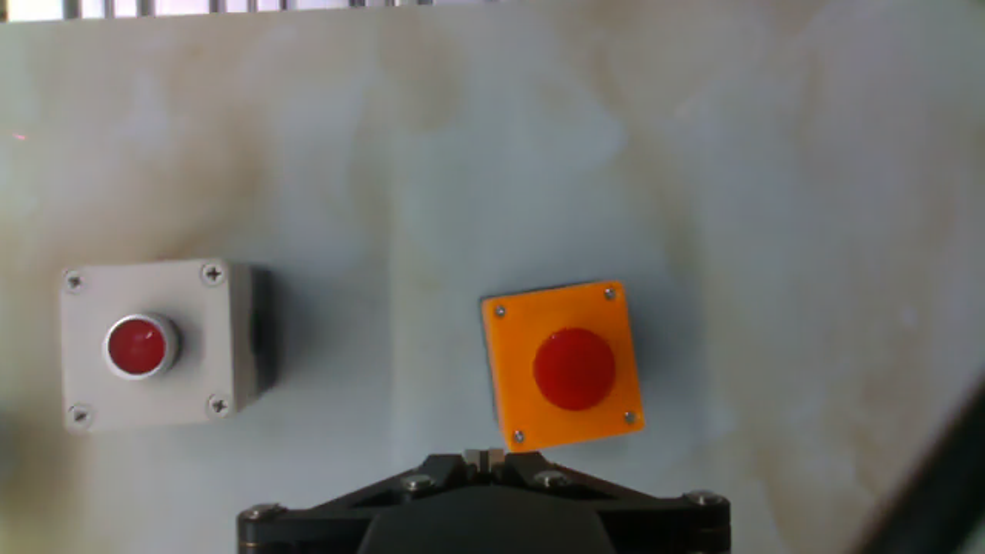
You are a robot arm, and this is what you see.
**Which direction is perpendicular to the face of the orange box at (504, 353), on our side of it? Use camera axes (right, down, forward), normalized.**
[0.05, -0.13, -0.99]

